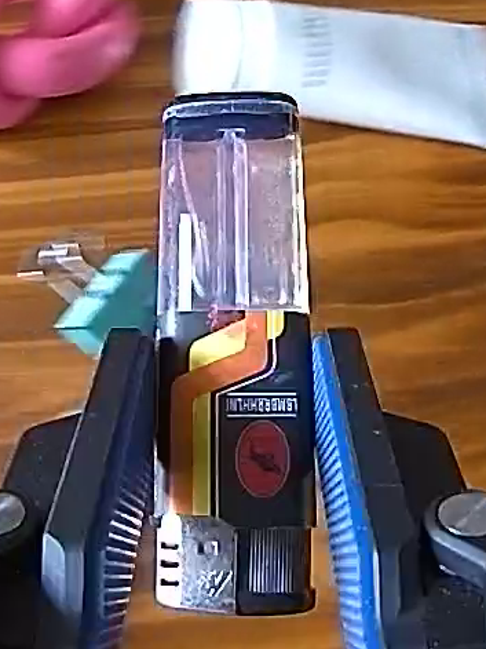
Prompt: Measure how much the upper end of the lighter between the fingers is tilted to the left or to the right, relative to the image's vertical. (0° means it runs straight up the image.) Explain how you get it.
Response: Ends: upper [222, 94]; lower [244, 615]
Result: 2° to the left

